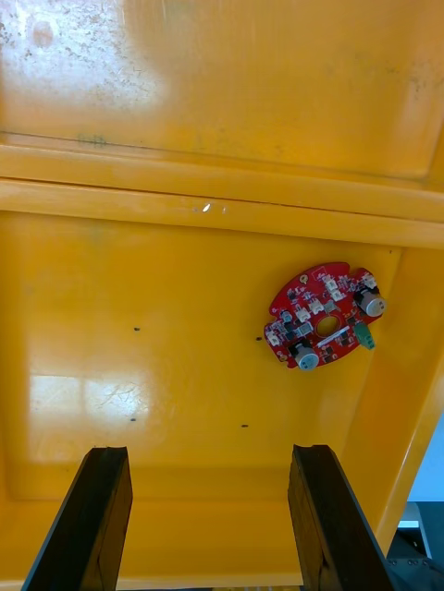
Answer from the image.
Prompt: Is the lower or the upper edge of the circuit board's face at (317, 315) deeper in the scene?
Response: the lower edge

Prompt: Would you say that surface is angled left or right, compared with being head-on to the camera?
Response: right

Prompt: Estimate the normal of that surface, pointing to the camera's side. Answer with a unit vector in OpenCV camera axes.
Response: (0.23, 0.49, -0.84)

